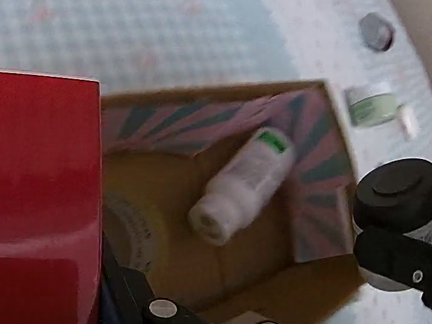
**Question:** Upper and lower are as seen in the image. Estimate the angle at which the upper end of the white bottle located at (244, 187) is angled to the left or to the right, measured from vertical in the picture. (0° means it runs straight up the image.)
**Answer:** 37 deg right.

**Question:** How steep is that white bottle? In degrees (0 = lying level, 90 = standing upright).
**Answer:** 3 deg.

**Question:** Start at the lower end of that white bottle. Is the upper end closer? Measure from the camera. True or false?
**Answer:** False.

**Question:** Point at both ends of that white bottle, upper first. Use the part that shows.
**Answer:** (283, 133) and (203, 238)

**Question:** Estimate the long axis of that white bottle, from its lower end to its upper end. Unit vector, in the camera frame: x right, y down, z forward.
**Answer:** (0.57, -0.65, 0.50)

